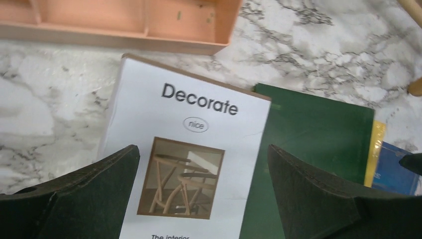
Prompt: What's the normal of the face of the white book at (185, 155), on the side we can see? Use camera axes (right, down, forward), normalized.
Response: (0.32, 0.05, -0.94)

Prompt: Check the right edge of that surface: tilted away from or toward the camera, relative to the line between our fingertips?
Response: away from the camera

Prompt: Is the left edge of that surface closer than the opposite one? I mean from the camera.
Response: yes

